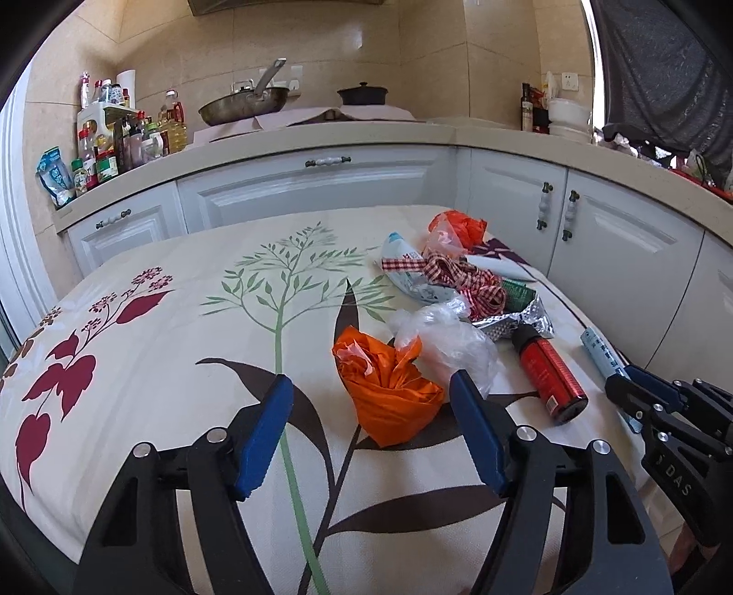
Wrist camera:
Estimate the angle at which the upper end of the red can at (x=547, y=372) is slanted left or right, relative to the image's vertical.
left by 33 degrees

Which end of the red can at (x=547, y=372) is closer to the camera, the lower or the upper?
the lower end

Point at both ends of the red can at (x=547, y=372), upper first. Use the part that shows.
(x=516, y=328) and (x=575, y=417)

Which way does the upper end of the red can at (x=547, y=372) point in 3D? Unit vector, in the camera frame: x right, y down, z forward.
x=-0.08, y=-0.53, z=0.85

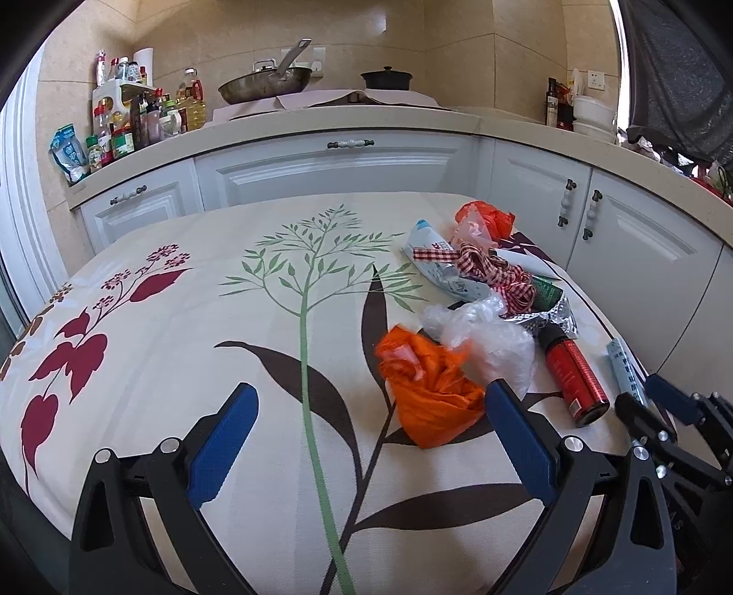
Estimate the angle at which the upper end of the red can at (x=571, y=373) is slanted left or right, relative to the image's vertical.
left by 27 degrees

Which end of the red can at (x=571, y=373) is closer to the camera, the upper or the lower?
the lower end

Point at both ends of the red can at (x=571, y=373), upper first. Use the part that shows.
(x=545, y=326) and (x=593, y=421)

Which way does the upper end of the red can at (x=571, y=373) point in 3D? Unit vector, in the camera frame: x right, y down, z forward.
x=0.01, y=-0.60, z=0.80

